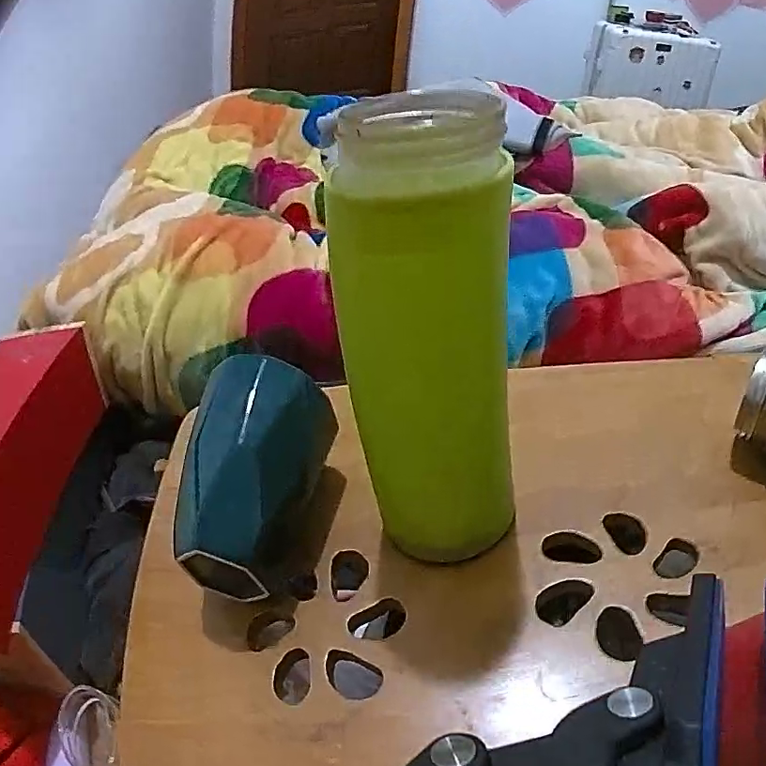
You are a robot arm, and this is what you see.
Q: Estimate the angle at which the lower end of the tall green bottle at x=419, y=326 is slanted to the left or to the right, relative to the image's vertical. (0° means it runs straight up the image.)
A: 5° to the right
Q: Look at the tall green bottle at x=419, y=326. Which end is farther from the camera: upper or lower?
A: the lower end
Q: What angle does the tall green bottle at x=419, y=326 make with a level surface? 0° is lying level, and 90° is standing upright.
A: 88°
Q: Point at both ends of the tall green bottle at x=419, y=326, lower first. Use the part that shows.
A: x=459, y=560 and x=415, y=91
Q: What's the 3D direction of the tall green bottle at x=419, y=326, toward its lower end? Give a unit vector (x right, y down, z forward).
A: [0.17, 0.81, 0.57]
